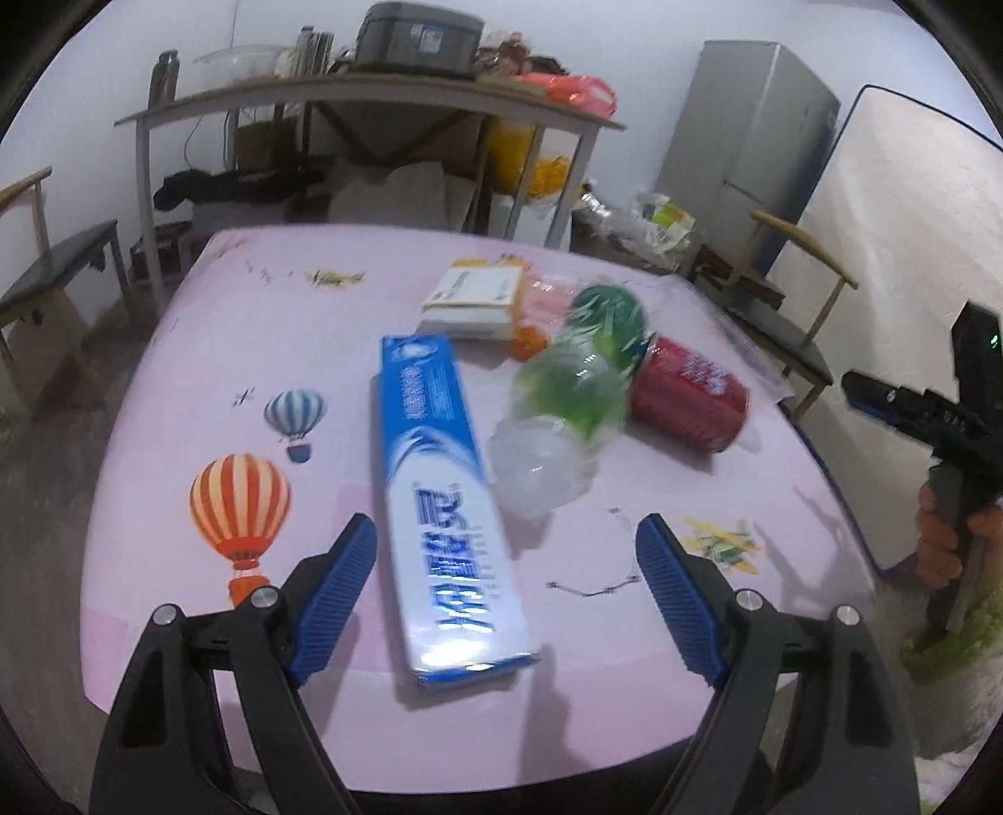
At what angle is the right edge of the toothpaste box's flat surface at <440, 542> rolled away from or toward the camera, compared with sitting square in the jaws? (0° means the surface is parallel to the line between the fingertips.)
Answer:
12 degrees away from the camera
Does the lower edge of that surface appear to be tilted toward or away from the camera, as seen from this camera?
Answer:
toward the camera
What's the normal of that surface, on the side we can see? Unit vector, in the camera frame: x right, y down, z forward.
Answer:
x=0.23, y=-0.74, z=-0.63
